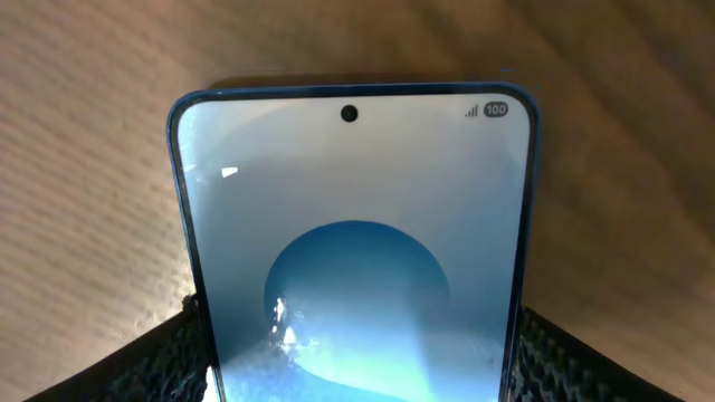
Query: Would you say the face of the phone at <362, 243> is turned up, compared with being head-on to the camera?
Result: no
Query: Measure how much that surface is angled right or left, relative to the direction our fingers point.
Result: left by 2°
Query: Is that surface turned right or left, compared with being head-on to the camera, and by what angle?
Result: left by 2°
